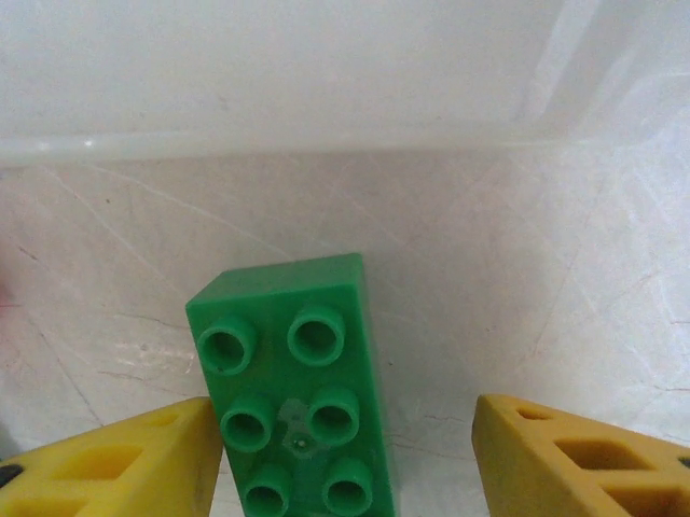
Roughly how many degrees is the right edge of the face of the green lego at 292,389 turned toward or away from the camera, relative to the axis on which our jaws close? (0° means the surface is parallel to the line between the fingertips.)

3° toward the camera

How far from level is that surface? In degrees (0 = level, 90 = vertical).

2°

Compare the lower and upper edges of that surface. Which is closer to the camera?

the upper edge

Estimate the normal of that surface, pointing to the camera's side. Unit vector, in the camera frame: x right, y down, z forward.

[-0.05, 0.28, -0.96]

